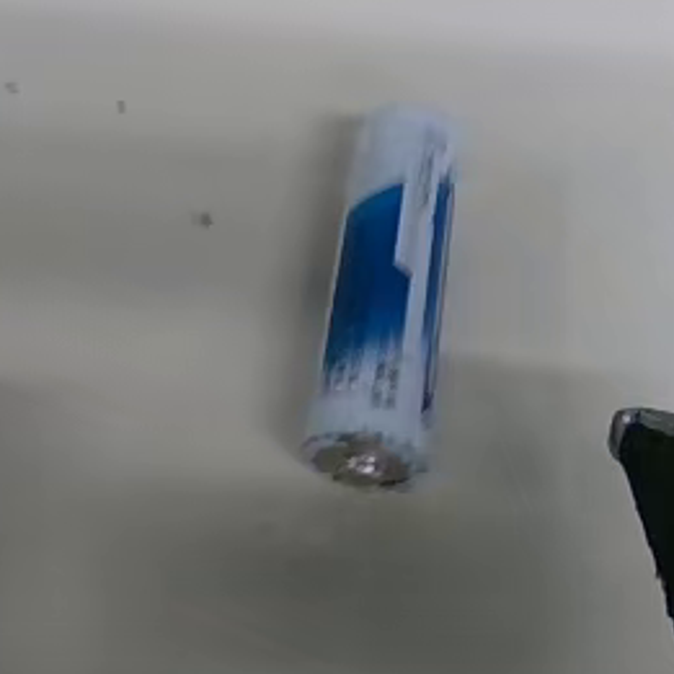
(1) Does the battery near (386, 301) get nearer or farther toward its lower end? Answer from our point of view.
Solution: Nearer.
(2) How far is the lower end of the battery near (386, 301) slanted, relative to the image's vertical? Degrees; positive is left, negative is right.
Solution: 7
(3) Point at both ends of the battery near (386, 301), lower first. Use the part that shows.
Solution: (363, 485) and (410, 110)
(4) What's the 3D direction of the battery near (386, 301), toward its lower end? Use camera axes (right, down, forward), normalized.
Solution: [-0.12, 0.86, -0.49]
